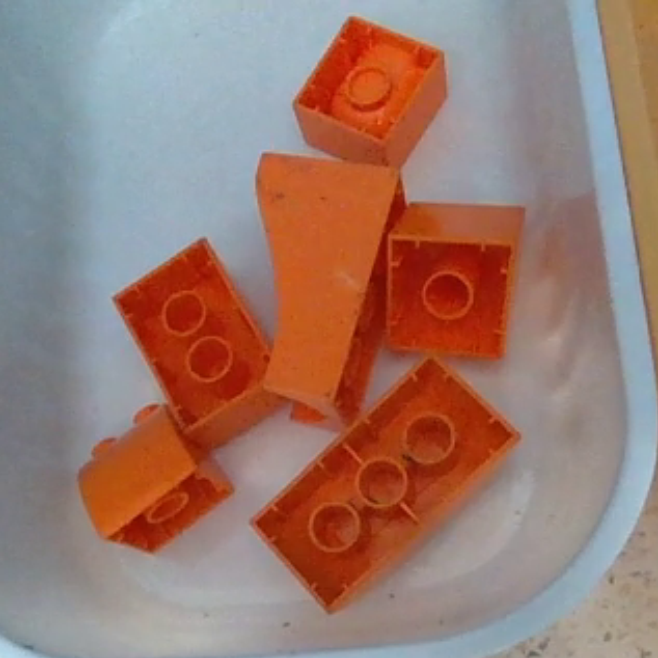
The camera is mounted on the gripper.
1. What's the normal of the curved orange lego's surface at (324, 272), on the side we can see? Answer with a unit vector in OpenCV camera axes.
(-0.19, -0.36, -0.91)
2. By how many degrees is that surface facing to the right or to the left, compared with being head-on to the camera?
12° to the left
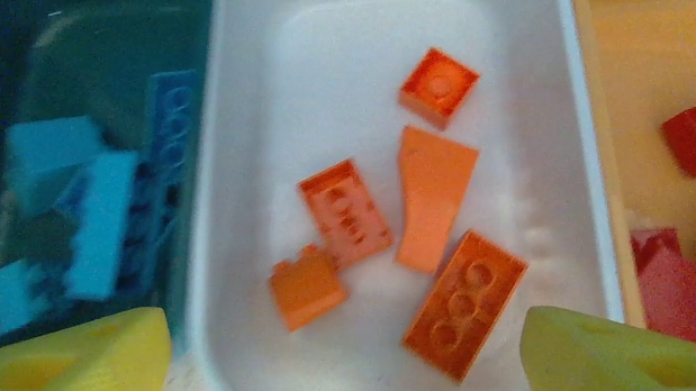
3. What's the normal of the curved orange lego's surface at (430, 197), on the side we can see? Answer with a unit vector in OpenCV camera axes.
(-0.06, -0.18, -0.98)
